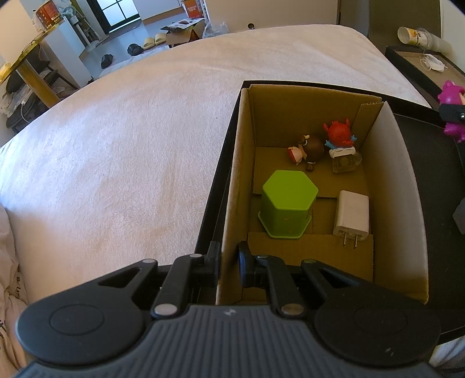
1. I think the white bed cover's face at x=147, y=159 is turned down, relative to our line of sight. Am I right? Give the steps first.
Normal (right, down, forward): x=-0.17, y=-0.45, z=-0.88
Result: No
